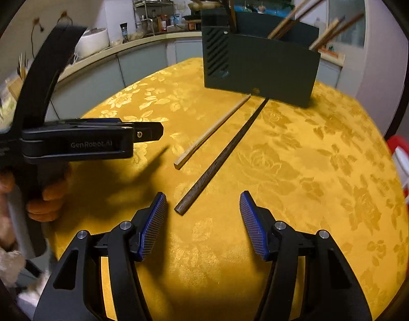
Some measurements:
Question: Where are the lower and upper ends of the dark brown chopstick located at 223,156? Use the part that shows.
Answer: 177,213 and 267,99

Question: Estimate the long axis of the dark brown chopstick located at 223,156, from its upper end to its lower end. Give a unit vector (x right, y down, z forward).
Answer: [-0.55, 0.62, -0.55]

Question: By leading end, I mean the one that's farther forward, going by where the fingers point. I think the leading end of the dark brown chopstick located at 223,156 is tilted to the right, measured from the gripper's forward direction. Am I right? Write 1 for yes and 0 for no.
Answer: 1

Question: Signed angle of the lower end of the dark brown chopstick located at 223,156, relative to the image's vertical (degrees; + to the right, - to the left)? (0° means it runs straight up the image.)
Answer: -38

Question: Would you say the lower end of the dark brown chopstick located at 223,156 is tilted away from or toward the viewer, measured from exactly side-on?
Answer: toward the viewer

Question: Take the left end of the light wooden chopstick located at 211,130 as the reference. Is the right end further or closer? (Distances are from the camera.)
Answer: further

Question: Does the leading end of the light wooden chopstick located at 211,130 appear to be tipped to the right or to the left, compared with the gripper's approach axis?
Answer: to the right

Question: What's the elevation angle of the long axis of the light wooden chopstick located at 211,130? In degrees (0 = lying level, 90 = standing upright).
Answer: 0°

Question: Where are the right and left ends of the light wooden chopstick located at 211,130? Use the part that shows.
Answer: 249,95 and 174,166

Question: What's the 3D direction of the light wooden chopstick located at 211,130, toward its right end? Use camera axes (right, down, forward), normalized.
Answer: [0.56, -0.63, 0.54]

